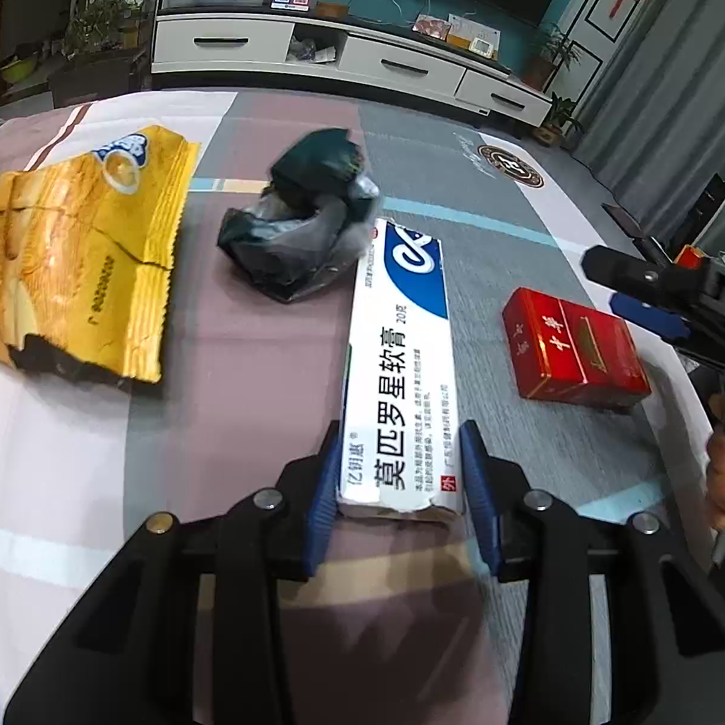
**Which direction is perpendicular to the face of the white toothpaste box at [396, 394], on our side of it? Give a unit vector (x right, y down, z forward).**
x=0.21, y=-0.53, z=-0.82

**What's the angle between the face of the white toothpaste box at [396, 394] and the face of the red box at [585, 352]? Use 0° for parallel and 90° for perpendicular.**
2°

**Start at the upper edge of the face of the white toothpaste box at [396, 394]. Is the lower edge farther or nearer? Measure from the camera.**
nearer

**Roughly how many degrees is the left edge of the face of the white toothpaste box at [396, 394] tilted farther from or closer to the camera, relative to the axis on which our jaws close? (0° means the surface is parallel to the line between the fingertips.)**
closer to the camera by 16°

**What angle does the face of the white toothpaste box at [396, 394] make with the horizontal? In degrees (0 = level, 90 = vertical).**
2°

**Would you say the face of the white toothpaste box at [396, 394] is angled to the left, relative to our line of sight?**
no

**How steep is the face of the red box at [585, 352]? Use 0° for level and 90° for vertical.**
1°

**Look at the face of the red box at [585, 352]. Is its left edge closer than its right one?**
yes

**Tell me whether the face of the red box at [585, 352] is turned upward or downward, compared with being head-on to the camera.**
upward

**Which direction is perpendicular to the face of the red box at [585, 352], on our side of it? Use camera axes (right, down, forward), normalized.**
x=0.24, y=-0.51, z=-0.83

